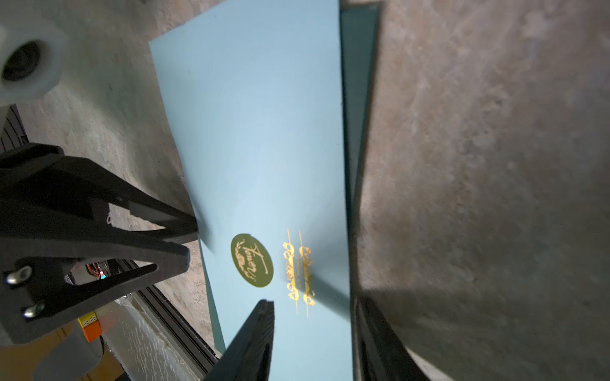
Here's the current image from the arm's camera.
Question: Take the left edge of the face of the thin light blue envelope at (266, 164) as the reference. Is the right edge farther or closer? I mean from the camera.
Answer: Closer.

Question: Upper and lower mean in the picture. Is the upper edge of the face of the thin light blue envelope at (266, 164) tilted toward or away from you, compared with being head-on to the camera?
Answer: Toward me.

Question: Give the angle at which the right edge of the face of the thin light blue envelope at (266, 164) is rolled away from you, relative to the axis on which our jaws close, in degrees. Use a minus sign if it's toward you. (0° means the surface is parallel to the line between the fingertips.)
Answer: -29

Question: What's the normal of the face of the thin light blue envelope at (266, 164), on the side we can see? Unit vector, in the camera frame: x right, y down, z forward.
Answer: [-0.51, 0.31, -0.80]

